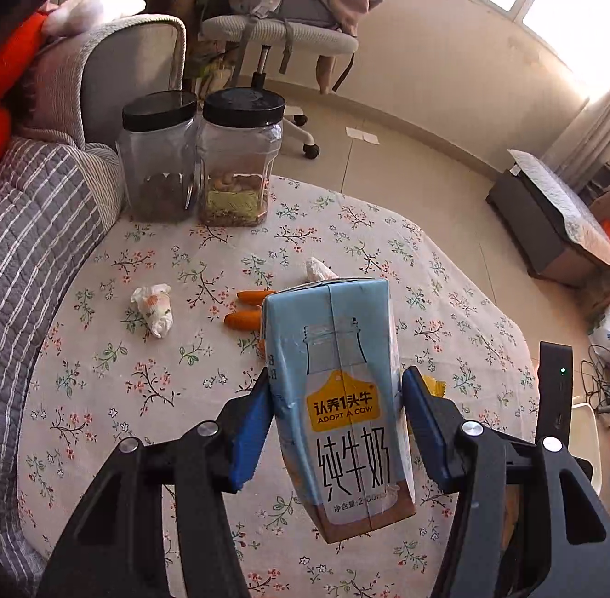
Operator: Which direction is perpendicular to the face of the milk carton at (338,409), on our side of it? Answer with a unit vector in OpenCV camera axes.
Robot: (0.04, -0.08, -1.00)
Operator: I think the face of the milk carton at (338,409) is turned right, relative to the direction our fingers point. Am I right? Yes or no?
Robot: yes
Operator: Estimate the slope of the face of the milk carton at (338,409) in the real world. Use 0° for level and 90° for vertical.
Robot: 30 degrees
